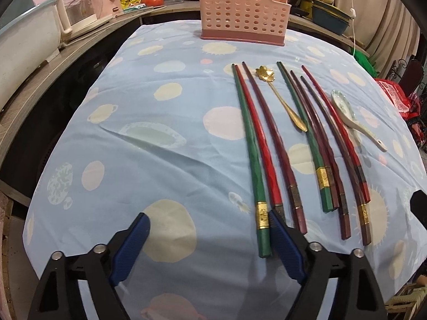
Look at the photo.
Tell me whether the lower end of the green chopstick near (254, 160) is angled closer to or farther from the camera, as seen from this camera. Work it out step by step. Ends: lower (265, 257); upper (232, 64)
Axis, upper to lower (right, down, forward): [0.02, 0.85, -0.52]
Result: Closer.
